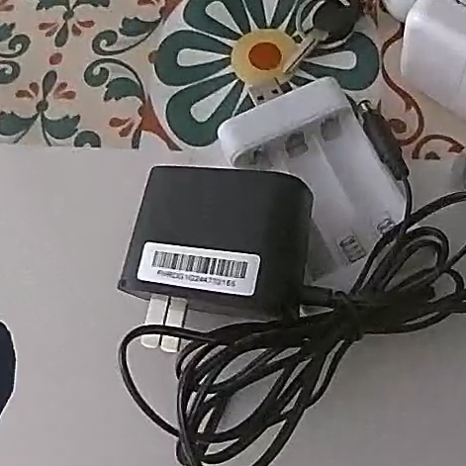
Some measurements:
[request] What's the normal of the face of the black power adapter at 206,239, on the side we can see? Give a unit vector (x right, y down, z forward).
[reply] x=-0.32, y=-0.35, z=-0.88
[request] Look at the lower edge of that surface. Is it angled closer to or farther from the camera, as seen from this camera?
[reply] Closer
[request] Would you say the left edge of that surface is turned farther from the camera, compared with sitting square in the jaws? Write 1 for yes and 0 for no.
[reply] 1
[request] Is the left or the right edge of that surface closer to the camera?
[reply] Right
